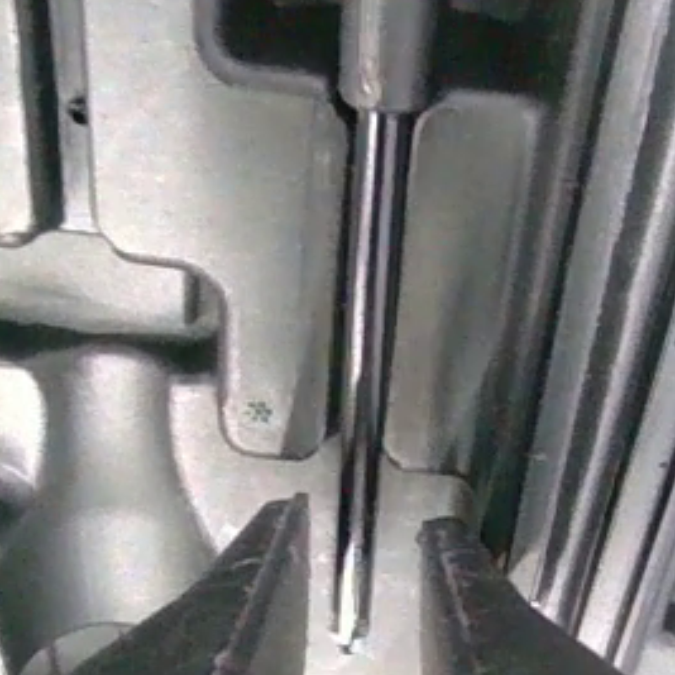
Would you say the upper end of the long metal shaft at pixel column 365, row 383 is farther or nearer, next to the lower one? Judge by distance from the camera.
nearer
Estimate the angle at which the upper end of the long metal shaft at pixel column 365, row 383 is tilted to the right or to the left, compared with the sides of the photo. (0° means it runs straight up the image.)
3° right
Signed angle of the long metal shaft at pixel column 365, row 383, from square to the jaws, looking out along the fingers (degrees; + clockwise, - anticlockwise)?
3
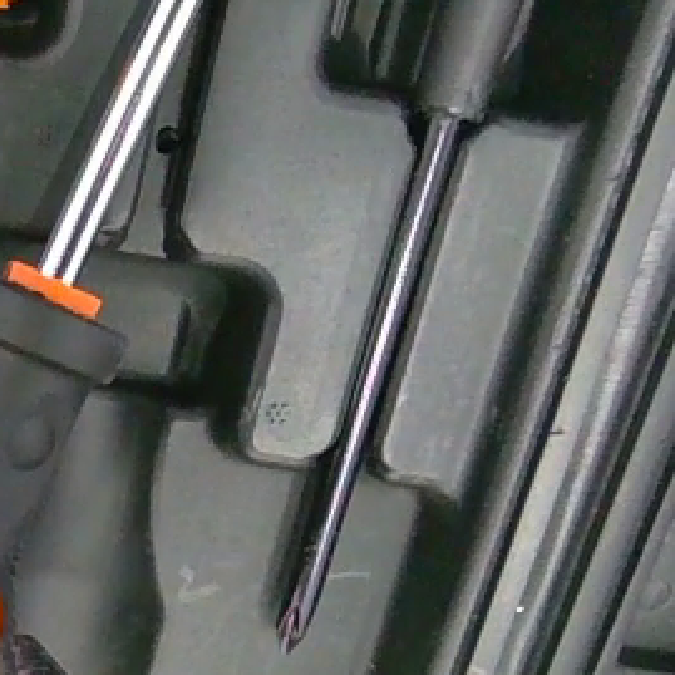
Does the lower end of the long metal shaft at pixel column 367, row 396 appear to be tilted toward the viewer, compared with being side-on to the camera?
no
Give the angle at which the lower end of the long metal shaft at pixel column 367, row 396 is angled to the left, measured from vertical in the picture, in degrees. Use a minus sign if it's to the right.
16
